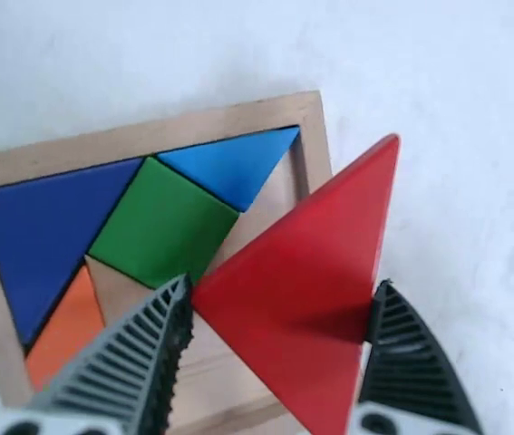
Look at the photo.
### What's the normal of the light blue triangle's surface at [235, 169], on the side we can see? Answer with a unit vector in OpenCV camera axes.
x=0.30, y=0.08, z=-0.95

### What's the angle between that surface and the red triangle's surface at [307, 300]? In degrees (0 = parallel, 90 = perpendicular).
17 deg

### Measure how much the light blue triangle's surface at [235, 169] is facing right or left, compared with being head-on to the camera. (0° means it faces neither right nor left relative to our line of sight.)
right by 15 deg

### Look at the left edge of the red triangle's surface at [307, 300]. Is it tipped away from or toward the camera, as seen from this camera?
toward

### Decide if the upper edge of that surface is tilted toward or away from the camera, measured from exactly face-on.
toward

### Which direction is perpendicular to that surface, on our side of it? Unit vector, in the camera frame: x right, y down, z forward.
x=0.08, y=0.27, z=-0.96

